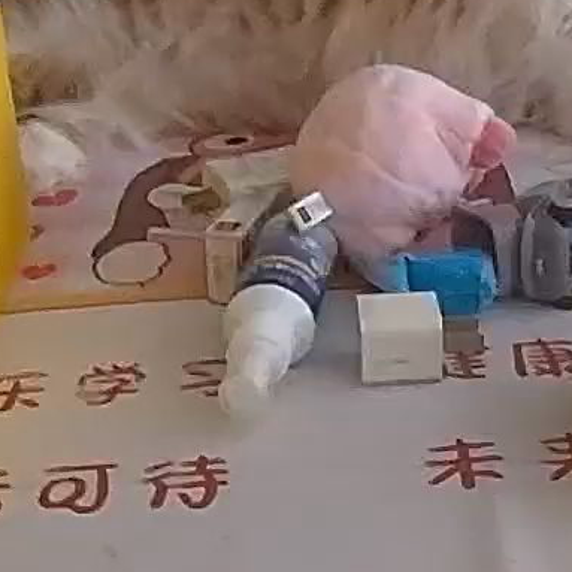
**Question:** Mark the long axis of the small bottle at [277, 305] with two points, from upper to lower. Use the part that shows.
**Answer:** [314, 193] and [241, 418]

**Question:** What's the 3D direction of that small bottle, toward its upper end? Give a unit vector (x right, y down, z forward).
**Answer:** x=0.18, y=-0.58, z=0.79

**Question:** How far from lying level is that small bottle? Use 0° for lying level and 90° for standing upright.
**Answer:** 9°

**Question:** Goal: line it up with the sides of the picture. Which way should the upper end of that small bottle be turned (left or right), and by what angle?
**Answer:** Turn it 18° left

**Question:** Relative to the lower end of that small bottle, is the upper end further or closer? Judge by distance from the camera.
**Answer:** Further

